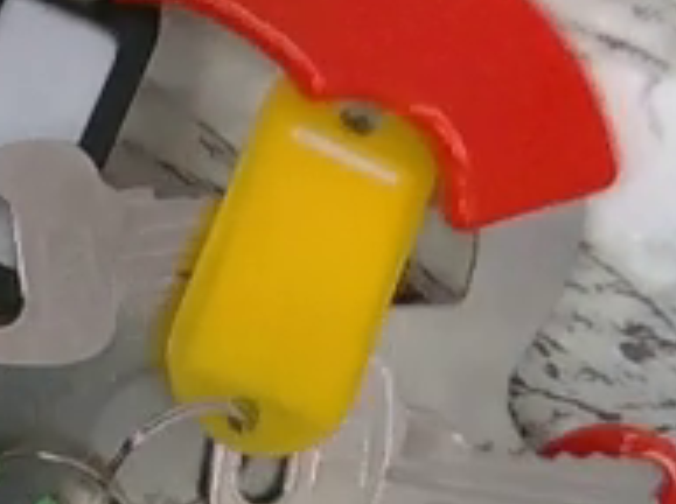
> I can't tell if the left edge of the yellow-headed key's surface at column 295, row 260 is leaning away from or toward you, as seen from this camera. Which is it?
Toward.
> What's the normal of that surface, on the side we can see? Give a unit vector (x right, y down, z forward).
[0.29, -0.09, -0.95]
